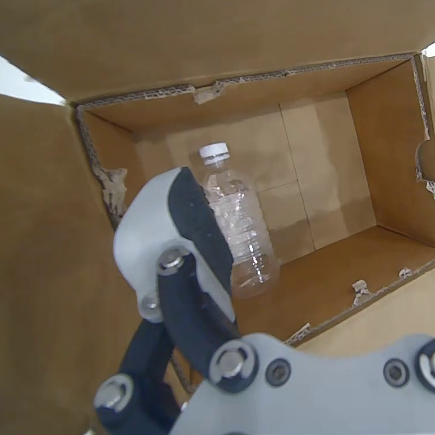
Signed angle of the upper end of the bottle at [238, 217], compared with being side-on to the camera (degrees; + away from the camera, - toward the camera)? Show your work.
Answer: Ends: upper [208, 144]; lower [269, 289]
Axis, lower to upper (right, down, forward): x=-0.38, y=-0.92, z=-0.10
Result: -8
